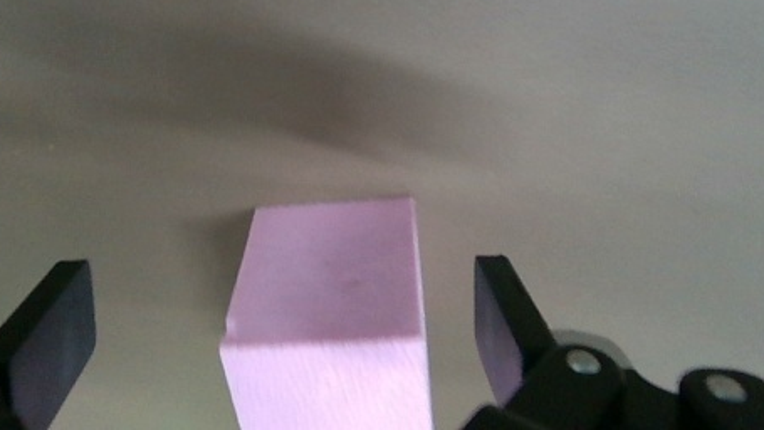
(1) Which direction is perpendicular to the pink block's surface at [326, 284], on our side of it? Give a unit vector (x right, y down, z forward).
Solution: [-0.10, -0.81, -0.58]
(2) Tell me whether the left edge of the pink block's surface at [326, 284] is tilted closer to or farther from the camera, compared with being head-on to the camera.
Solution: Farther
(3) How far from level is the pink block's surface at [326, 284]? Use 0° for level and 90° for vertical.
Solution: 86°
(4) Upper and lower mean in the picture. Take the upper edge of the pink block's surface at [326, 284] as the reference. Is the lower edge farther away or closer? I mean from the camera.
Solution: Closer
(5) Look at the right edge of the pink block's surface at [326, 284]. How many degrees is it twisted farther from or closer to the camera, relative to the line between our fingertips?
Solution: 7° closer
